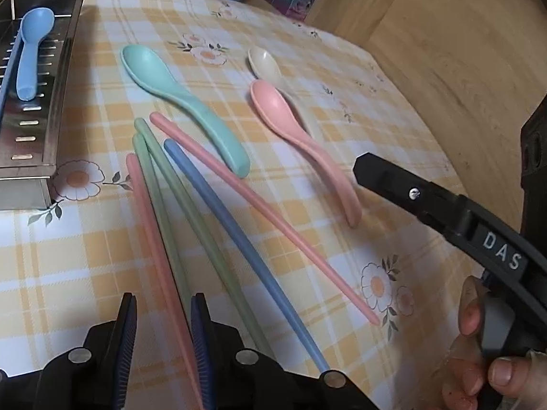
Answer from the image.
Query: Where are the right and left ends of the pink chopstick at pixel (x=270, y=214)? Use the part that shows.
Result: (x=378, y=325) and (x=150, y=114)
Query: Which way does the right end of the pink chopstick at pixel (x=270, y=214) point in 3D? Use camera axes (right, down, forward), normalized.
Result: [0.74, 0.67, 0.06]
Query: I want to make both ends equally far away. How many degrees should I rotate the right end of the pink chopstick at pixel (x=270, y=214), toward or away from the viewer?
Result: Turn it toward the viewer by 6°
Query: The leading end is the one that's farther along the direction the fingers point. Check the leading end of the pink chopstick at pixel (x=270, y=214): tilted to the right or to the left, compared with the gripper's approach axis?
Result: To the left
